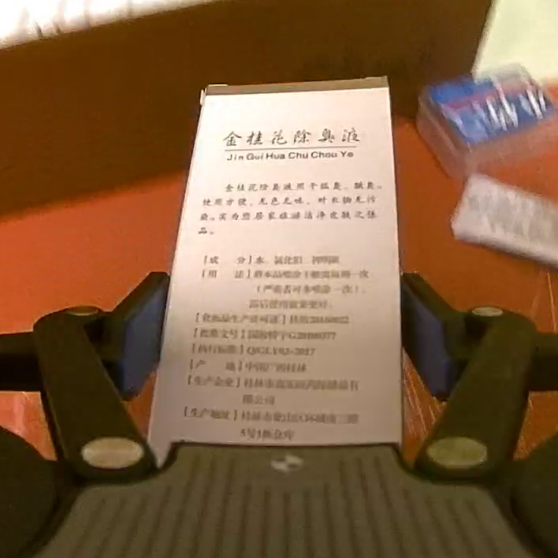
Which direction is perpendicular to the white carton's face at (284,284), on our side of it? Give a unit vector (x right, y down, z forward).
[-0.13, -0.37, -0.92]
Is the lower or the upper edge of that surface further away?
the upper edge
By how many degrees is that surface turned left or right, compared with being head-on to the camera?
7 degrees left
